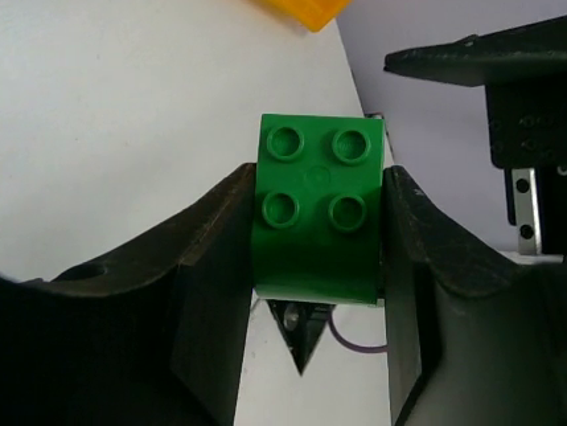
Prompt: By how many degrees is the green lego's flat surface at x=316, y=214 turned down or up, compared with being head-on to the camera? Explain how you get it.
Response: Normal (right, down, forward): (-0.15, -0.08, -0.99)
Result: Up by 4°.

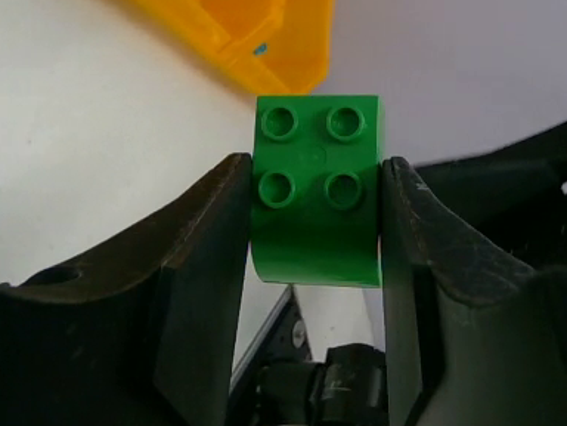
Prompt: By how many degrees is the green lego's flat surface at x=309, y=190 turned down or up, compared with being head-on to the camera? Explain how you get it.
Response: Normal (right, down, forward): (-0.17, 0.07, -0.98)
Result: Down by 2°.

